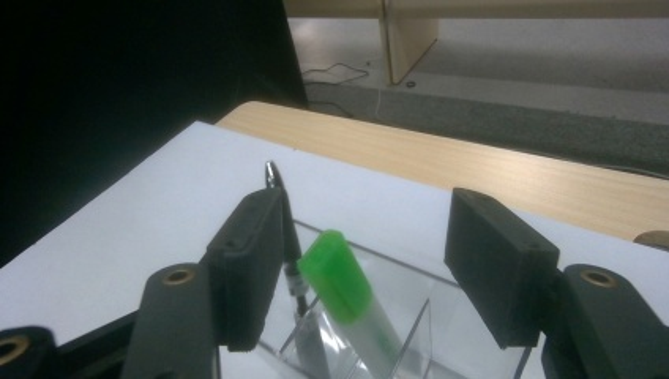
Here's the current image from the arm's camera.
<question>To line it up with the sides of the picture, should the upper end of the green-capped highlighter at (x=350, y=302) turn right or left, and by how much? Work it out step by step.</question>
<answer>Ends: upper (x=313, y=238); lower (x=392, y=373)
Result: turn it 31° right</answer>
